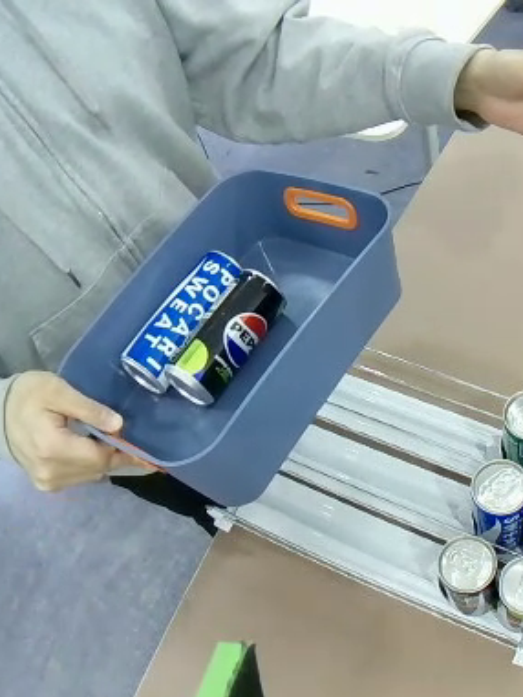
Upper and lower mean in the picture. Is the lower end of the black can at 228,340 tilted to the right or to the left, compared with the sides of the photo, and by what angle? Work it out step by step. Ends: lower 185,398; upper 273,283
Result: To the left by 37°
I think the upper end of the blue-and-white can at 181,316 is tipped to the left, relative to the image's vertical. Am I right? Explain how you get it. Ends: upper 231,258; lower 132,377
Result: Nope
